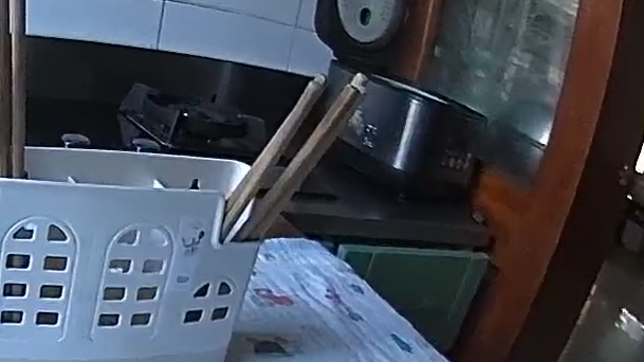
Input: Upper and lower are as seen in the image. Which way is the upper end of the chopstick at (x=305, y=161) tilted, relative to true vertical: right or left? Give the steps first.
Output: Ends: upper (x=365, y=75); lower (x=241, y=246)
Axis, lower to upper (right, down, forward): [0.55, -0.67, -0.50]
Up: [0.28, -0.93, -0.24]
Result: right
